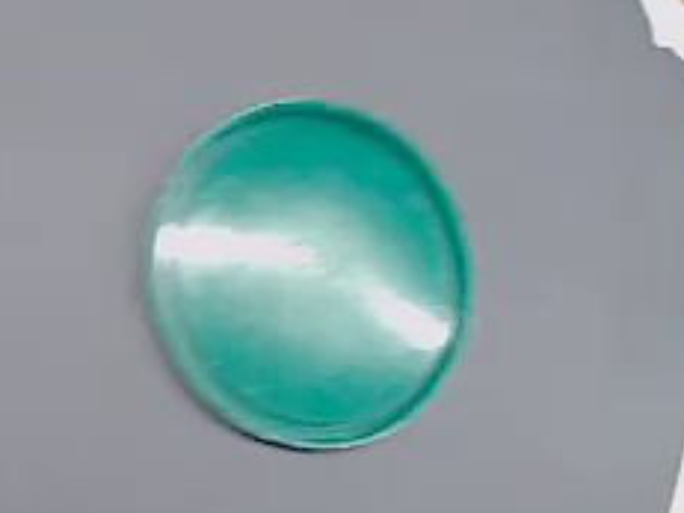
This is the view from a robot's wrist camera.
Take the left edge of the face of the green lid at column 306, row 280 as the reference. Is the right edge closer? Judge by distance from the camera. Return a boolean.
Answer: false
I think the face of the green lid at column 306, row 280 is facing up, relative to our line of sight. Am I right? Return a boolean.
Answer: true
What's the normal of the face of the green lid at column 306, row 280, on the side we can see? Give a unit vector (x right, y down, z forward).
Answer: [0.27, -0.21, -0.94]
